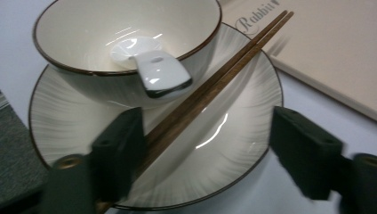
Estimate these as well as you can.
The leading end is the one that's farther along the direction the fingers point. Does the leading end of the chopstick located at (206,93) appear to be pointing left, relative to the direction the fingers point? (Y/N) N
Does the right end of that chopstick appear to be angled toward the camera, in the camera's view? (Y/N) N
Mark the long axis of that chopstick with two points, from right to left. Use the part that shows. (290,10) and (131,167)
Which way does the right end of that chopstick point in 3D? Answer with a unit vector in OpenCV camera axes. x=0.64, y=-0.62, z=0.46
